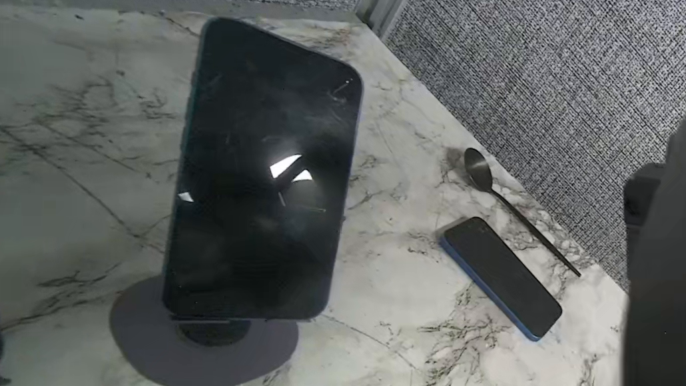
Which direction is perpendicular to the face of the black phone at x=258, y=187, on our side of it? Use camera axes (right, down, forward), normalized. [0.25, 0.08, -0.96]
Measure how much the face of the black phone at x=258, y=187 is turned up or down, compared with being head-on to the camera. down by 4 degrees
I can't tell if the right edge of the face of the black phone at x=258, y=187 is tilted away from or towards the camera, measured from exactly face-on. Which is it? away from the camera
